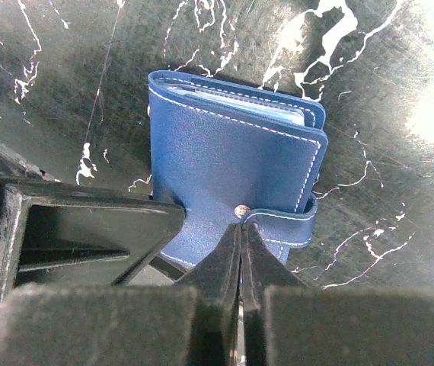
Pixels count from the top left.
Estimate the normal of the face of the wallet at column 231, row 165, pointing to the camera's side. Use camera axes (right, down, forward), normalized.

(-0.36, 0.55, -0.75)

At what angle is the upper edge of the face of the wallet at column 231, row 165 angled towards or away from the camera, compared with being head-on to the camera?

32° towards

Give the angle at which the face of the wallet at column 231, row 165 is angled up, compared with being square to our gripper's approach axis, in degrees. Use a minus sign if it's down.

14

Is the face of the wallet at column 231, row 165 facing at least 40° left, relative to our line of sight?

no

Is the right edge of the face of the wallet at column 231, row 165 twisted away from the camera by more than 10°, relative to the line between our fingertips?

no

